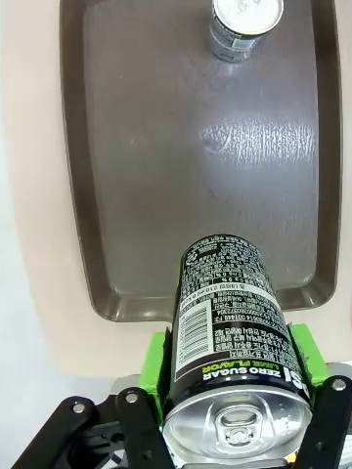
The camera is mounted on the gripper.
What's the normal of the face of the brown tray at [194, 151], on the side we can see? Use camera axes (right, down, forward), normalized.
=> (-0.06, 0.30, -0.95)
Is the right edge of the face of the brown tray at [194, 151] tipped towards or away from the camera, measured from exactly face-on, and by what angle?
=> 1° towards the camera.
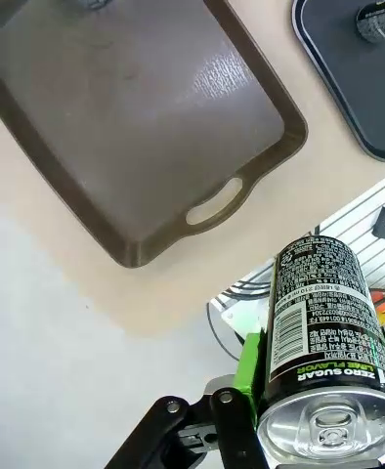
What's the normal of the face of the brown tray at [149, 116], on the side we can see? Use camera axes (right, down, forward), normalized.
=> (-0.02, 0.40, -0.92)
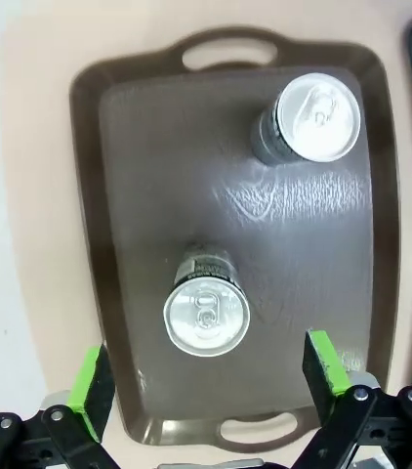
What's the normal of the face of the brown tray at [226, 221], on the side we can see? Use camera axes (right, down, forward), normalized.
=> (0.01, 0.16, -0.99)
